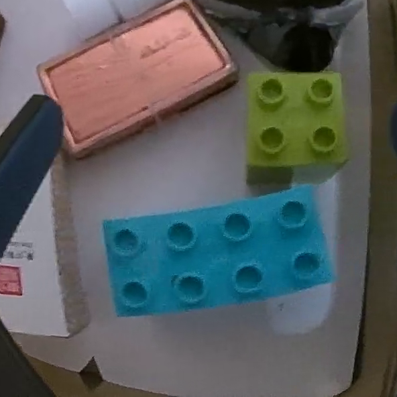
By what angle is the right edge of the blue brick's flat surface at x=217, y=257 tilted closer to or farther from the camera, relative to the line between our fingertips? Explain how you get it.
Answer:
Normal (right, down, forward): [-0.09, -0.08, -0.99]
Line between the fingertips: [1.00, 0.02, -0.05]
Result: closer by 3°
